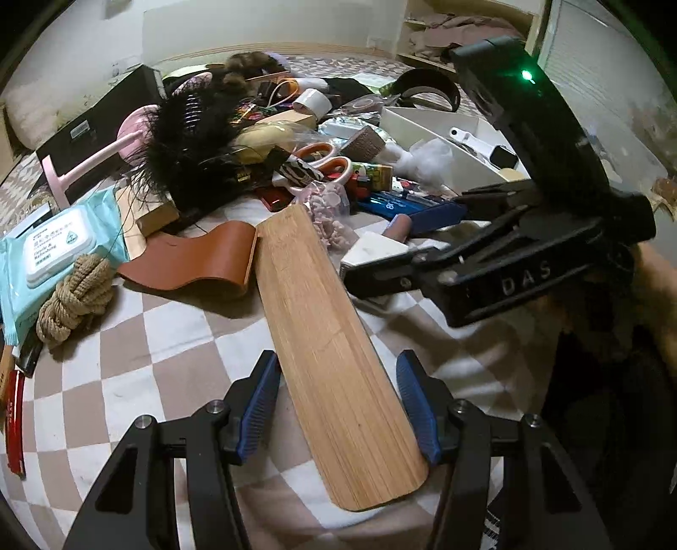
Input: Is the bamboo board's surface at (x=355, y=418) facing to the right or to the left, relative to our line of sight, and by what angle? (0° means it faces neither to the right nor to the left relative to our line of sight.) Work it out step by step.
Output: Normal (right, down, forward): (-0.31, -0.52, -0.79)
Result: 15° left.
